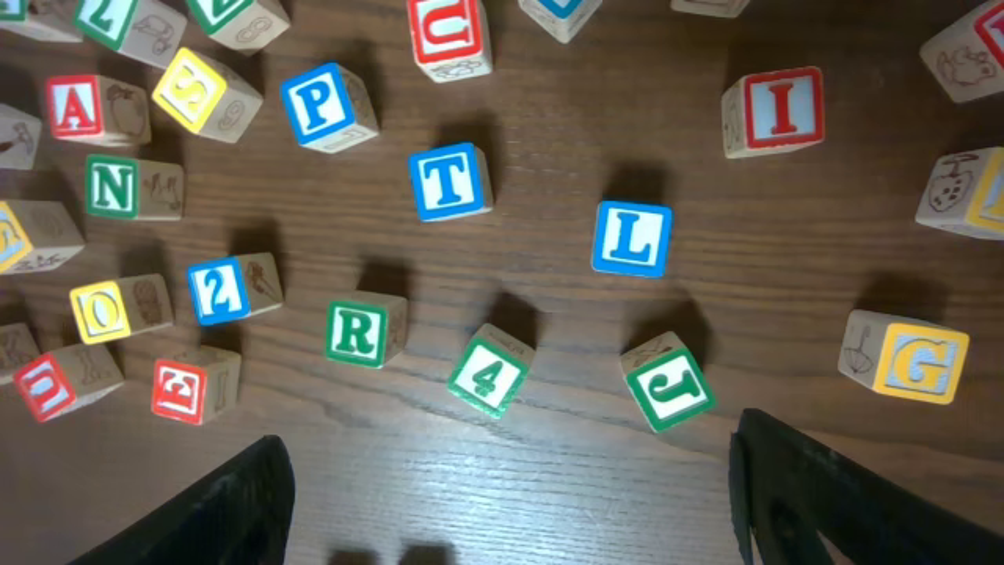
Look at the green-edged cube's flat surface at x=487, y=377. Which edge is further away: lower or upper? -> lower
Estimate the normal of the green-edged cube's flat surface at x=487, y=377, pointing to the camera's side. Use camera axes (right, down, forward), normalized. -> (-0.14, 0.12, -0.98)
